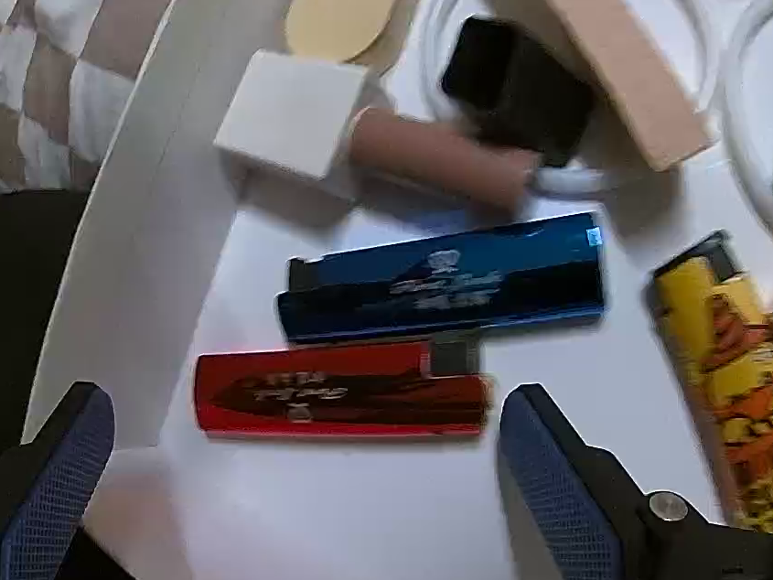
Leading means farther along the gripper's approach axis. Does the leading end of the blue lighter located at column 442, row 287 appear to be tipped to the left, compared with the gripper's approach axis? Yep
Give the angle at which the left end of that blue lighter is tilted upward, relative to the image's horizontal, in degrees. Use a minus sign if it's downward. -8
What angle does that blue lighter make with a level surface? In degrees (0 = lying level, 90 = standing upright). 3°
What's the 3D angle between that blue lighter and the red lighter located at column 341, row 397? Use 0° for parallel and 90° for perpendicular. 3°
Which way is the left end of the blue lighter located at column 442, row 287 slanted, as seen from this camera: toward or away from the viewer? Away
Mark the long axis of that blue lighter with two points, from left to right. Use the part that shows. column 276, row 308 and column 606, row 262
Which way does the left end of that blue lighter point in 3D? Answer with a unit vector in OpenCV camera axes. (-0.93, 0.12, 0.34)
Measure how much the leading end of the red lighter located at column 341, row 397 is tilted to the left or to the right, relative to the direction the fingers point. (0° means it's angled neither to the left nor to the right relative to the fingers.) 65° left
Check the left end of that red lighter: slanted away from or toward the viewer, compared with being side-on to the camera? Away
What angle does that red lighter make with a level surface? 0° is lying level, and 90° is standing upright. 2°
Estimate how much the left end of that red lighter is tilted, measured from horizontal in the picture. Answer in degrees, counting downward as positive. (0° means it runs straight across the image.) -1
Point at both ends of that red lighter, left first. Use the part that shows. column 192, row 390 and column 490, row 395
